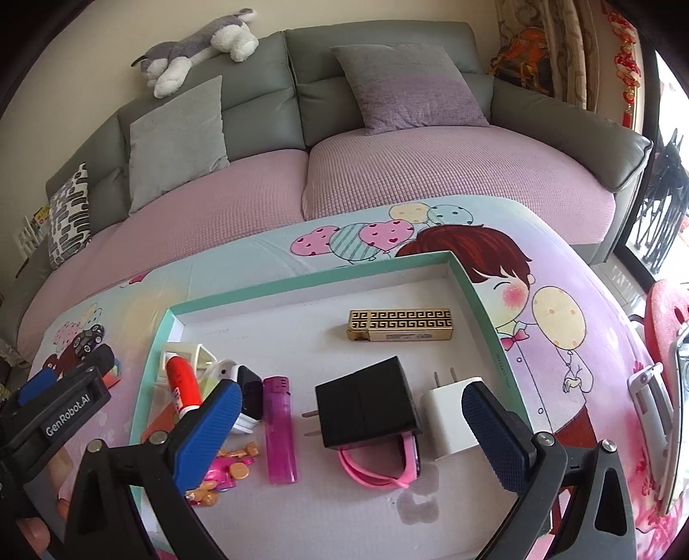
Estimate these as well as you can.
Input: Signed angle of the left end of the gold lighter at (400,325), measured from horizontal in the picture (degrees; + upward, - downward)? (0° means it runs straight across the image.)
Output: -1
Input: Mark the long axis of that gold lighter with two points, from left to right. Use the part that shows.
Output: (347,326) and (453,324)
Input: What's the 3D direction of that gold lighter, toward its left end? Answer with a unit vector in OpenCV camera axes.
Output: [-0.98, 0.05, 0.20]
